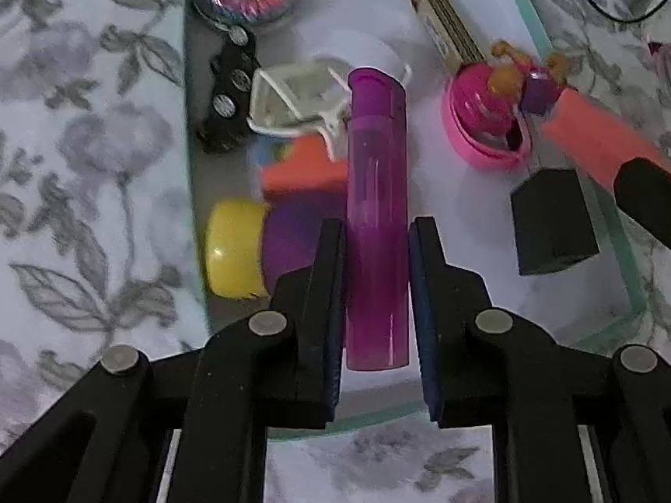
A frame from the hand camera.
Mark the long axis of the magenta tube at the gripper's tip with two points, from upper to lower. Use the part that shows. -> x=377, y=67 and x=376, y=370
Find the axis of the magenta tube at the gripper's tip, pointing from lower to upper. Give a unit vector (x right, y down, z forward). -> x=0.02, y=-1.00, z=0.00
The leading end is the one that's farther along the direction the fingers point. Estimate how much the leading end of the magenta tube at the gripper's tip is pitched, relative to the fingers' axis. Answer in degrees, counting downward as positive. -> -58
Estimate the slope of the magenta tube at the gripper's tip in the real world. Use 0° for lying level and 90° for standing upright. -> 12 deg
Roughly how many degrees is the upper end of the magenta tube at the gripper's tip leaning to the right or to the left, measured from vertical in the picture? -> 0 deg
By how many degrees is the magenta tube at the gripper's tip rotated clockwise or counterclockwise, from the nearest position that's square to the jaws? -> 0 deg
